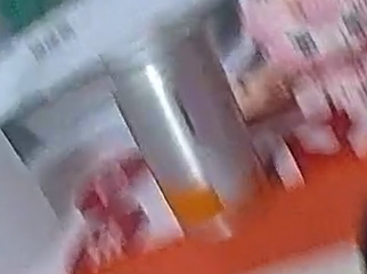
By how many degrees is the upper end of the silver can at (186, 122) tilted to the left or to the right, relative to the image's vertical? 26 deg left
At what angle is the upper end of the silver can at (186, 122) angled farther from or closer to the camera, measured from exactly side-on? 18 deg closer
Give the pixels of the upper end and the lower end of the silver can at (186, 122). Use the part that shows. (146, 34) and (231, 210)
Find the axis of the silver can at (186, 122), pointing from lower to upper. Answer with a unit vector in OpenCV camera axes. (-0.46, -0.83, -0.32)
